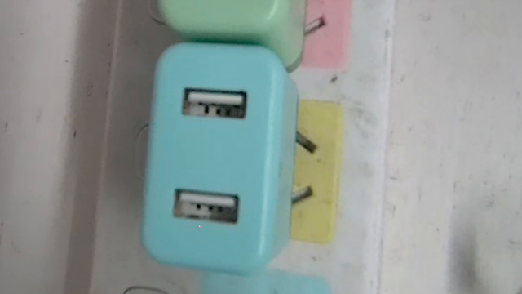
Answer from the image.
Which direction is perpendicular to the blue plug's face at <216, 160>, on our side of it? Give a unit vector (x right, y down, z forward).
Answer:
x=-0.08, y=-0.04, z=-1.00
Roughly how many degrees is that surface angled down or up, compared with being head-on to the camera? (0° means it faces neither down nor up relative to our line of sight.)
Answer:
1° up
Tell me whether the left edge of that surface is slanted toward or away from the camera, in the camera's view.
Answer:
away from the camera
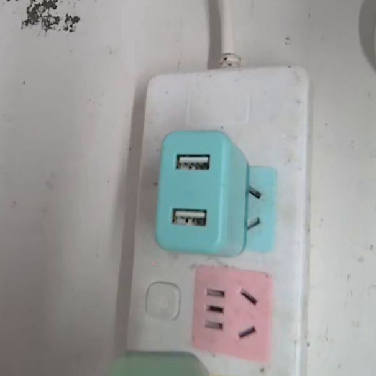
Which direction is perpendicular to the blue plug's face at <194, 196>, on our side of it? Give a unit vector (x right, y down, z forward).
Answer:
x=-0.31, y=-0.14, z=-0.94
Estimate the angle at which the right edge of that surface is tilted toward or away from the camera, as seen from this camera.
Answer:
17° toward the camera
